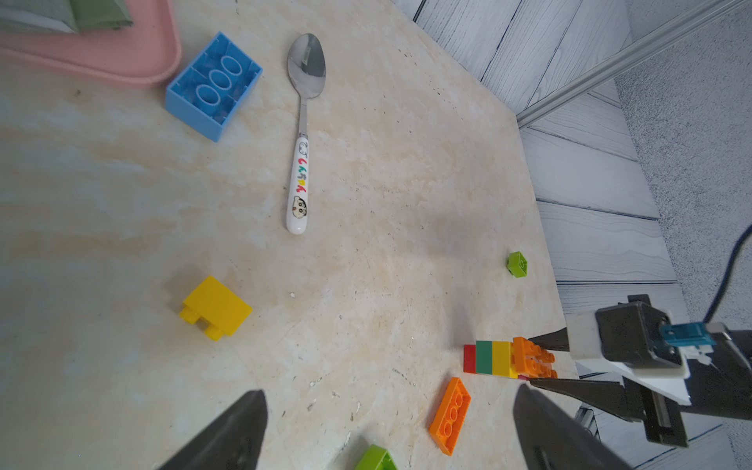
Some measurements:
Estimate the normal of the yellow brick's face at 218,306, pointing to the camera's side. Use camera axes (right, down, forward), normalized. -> x=0.58, y=-0.25, z=-0.77
